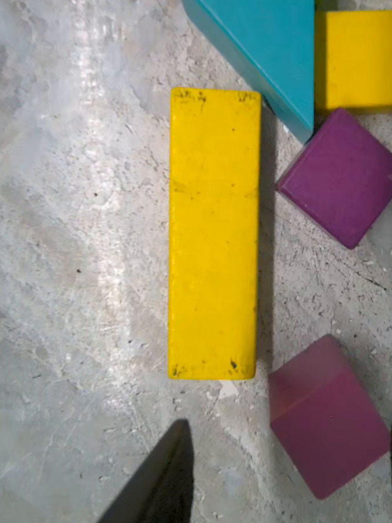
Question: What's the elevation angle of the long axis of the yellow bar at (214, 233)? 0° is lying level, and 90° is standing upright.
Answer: 0°

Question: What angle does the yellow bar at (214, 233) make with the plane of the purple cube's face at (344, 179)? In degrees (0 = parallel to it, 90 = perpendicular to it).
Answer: 3°

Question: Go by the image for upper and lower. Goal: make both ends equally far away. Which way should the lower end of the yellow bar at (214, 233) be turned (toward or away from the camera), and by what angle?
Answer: turn it 7° toward the camera

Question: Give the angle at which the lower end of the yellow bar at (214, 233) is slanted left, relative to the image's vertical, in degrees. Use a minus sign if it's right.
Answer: 0

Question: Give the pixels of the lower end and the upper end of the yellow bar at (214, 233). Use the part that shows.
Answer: (214, 381) and (215, 89)

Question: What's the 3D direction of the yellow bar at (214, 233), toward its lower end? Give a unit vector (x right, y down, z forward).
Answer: [0.01, 0.98, 0.17]

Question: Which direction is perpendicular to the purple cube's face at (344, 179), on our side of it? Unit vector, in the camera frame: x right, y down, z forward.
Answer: [-0.12, 0.13, -0.98]

